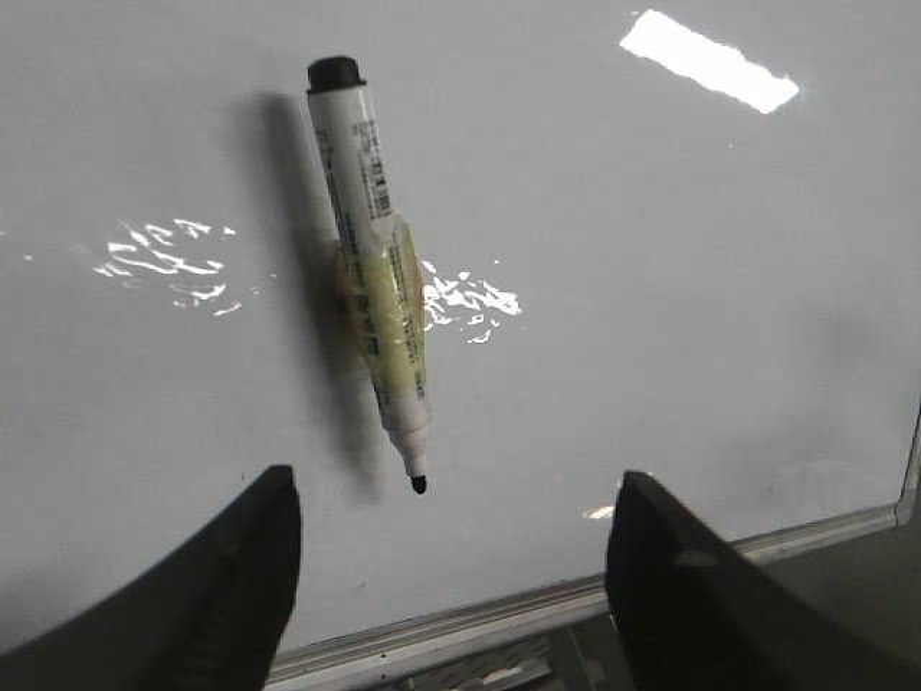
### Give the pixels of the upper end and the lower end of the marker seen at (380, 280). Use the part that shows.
(332, 57) and (424, 492)

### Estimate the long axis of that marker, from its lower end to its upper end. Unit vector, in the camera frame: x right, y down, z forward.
x=-0.16, y=-0.91, z=-0.39

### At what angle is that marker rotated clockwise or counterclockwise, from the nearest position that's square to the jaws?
12 degrees CCW

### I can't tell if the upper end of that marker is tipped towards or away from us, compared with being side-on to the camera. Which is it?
towards

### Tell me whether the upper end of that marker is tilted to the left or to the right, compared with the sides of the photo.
left

